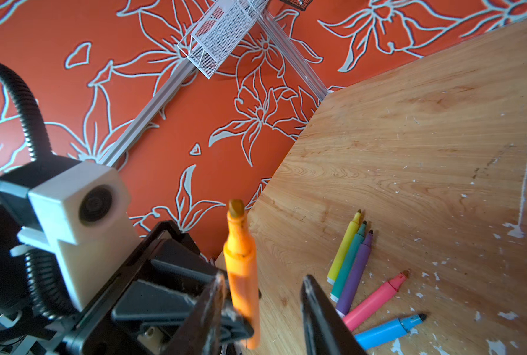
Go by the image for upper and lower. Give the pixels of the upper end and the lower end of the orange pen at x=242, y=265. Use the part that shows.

x=233, y=199 and x=254, y=348

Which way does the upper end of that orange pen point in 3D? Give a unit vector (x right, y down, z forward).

x=-0.05, y=-0.87, z=-0.49

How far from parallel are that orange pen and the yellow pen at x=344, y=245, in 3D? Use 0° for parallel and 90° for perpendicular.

59 degrees

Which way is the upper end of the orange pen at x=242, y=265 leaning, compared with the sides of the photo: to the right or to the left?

to the left

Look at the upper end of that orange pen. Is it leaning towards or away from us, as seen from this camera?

towards us

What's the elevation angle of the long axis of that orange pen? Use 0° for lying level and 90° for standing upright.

47 degrees

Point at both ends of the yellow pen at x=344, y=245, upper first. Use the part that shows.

x=360, y=209 and x=329, y=283

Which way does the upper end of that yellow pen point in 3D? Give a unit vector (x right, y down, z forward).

x=0.53, y=-0.79, z=0.30

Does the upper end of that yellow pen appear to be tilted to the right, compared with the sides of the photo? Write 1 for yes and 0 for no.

1

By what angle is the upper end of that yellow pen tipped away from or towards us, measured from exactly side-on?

away from us by 14 degrees

